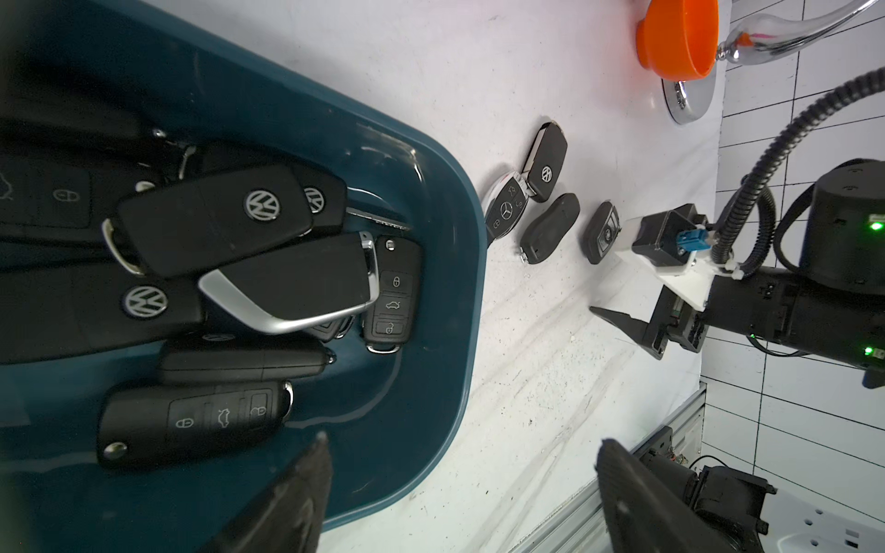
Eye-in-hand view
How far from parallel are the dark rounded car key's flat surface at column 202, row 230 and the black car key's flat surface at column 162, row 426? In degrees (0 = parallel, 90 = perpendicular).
11°
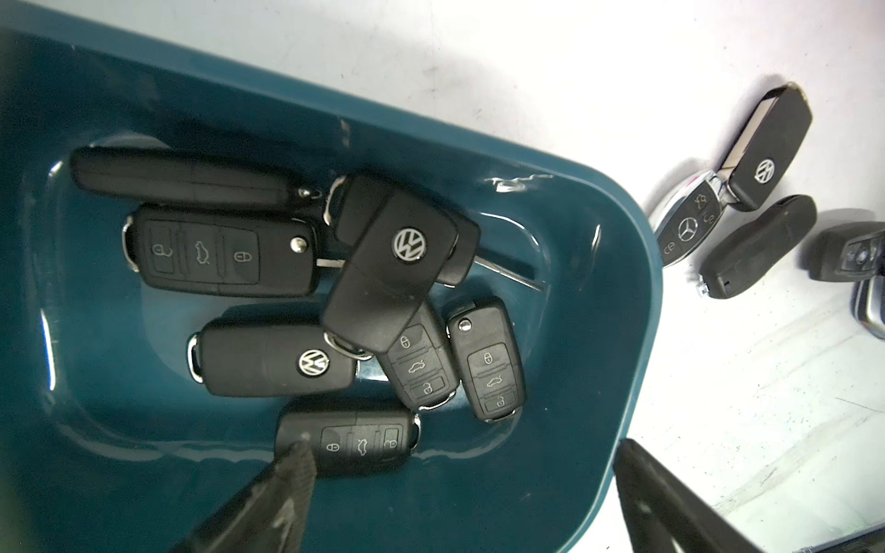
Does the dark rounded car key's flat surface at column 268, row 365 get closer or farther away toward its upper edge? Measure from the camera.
closer
